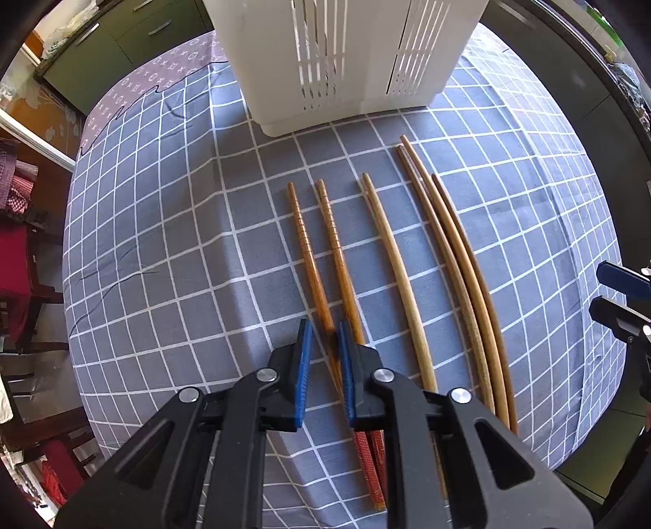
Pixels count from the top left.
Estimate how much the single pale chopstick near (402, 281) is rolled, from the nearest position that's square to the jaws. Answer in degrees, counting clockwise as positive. -19
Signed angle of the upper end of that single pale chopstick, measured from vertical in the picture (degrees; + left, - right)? 18
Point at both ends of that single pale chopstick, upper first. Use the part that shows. (362, 173) and (432, 392)
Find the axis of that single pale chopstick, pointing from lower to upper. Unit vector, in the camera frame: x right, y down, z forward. (-0.30, -0.94, 0.14)
